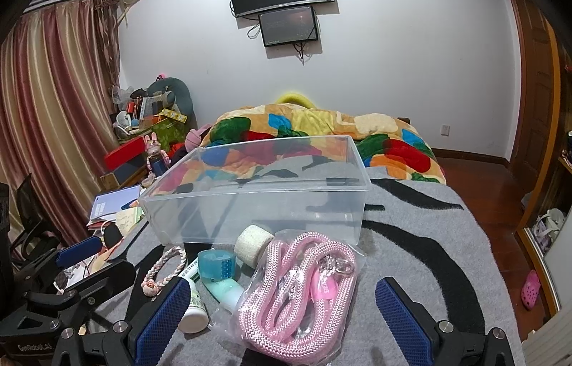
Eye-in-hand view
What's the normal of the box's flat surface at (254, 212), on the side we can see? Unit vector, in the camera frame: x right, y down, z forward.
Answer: [-0.12, 0.51, -0.85]
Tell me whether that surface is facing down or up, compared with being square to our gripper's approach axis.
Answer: down
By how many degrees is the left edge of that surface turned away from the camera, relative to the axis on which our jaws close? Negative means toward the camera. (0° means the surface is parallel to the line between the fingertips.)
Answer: 8
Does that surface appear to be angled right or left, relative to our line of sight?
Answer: left
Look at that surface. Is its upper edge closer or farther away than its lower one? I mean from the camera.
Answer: closer
